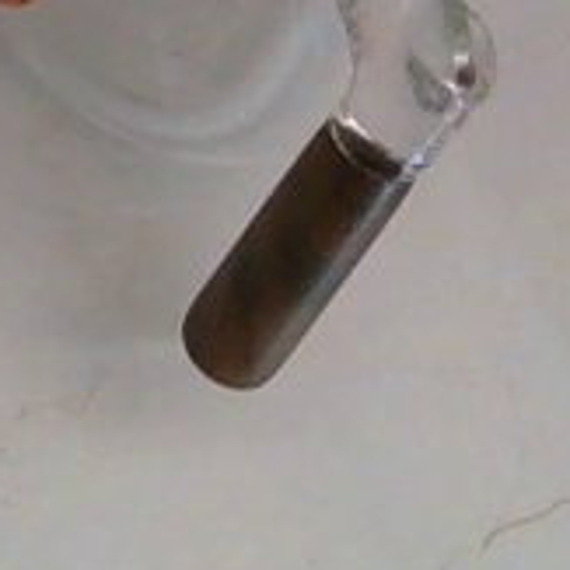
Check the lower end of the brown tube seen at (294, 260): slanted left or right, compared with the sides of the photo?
Left
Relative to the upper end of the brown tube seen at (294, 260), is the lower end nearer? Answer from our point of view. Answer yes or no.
No
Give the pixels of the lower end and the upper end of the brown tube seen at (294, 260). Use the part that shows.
(211, 377) and (375, 145)
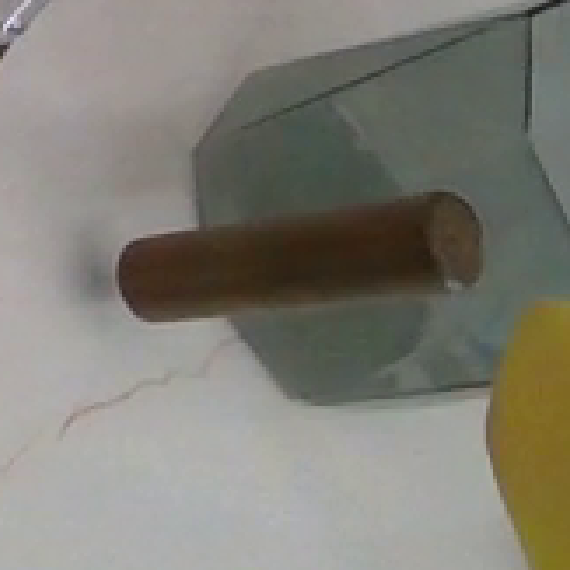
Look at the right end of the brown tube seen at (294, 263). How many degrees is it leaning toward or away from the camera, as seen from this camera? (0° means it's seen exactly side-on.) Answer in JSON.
{"direction": "toward", "degrees": 37}
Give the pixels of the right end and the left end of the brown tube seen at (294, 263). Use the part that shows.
(483, 239) and (118, 286)
